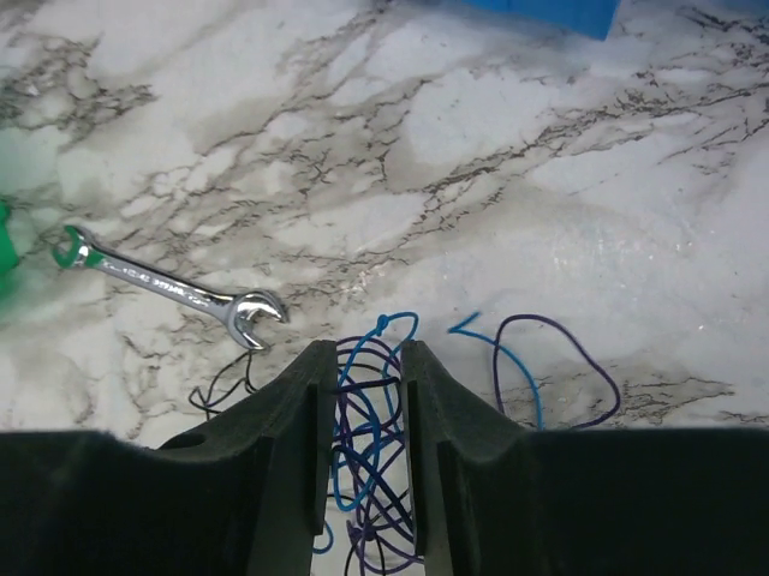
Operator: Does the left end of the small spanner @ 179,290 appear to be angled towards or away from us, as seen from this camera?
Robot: Away.
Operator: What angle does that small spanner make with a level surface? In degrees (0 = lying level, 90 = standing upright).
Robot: 0 degrees.
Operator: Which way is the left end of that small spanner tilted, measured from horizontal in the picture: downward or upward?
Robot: Up.
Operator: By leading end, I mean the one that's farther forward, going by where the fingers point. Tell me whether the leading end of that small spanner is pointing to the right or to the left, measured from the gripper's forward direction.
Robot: Left.
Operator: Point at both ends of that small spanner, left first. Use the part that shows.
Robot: 56,242 and 283,330
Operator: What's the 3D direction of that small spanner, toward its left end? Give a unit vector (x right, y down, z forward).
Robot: (-0.91, -0.31, 0.27)
